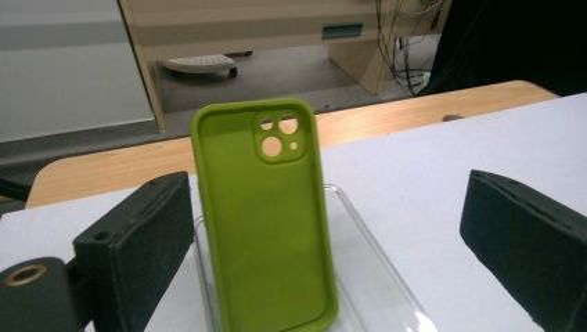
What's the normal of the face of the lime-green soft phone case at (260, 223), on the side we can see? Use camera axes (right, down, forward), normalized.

(0.32, 0.03, -0.95)

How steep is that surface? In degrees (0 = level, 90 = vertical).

51 degrees

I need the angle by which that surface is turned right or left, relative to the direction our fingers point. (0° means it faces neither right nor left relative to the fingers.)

19 degrees right

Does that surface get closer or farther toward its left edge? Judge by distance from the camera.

closer

